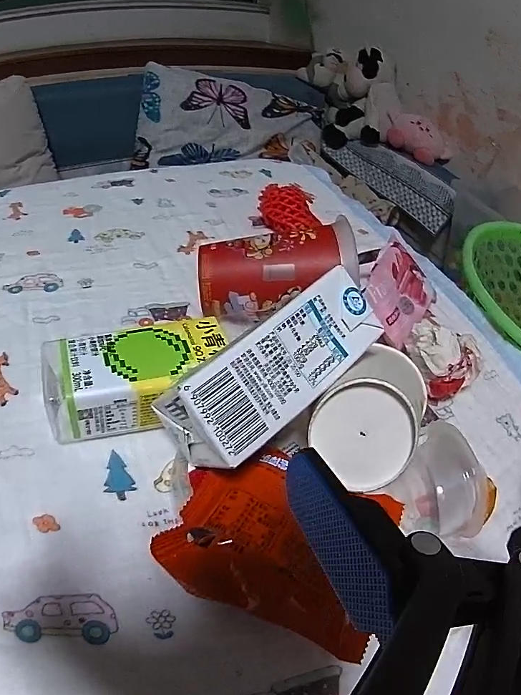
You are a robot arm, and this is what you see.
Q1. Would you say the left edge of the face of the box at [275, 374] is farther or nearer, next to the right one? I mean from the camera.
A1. nearer

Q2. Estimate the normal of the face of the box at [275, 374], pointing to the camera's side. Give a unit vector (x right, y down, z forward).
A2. (0.42, -0.25, -0.87)

